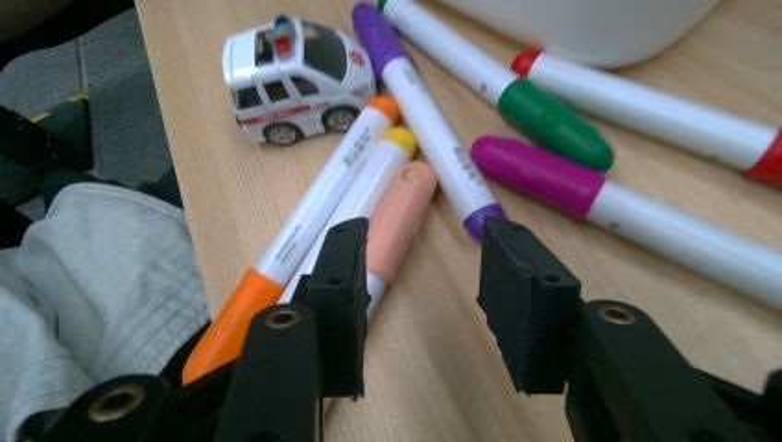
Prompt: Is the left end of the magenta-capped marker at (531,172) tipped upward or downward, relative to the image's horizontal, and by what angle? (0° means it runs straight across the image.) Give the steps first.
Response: Ends: left (472,145); right (594,201)
Result: 25° up

